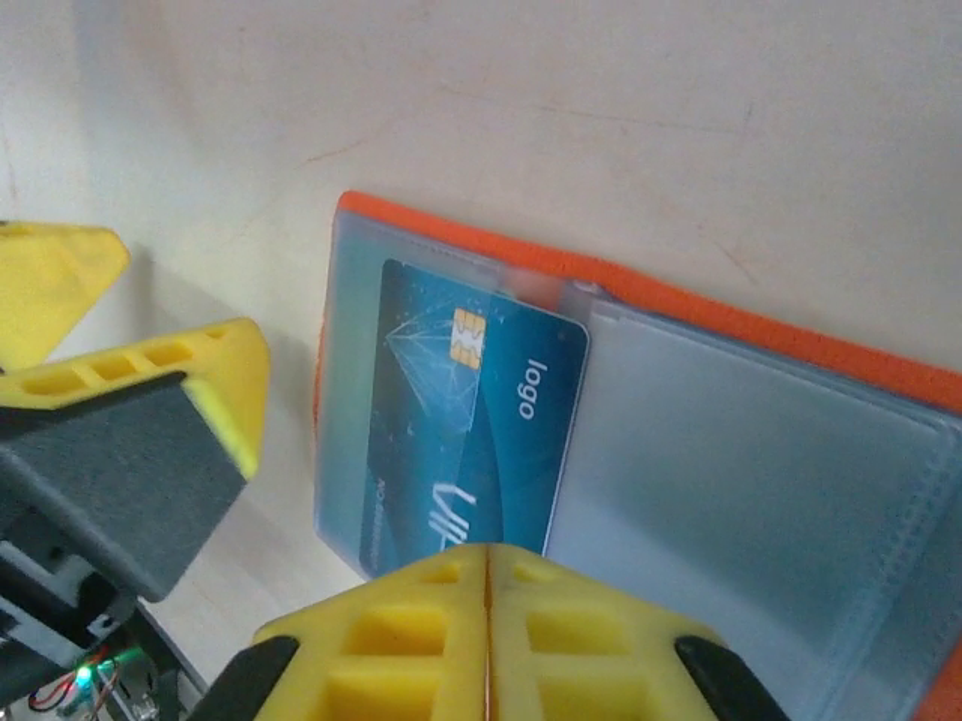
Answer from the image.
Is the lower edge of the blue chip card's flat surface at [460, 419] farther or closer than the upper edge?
farther
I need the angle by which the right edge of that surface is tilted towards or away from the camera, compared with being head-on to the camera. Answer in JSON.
{"direction": "towards", "degrees": 43}
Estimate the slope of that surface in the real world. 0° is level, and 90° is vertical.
2 deg
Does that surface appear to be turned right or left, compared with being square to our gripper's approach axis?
left
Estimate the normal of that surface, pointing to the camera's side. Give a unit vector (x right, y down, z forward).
x=-0.64, y=0.17, z=-0.75
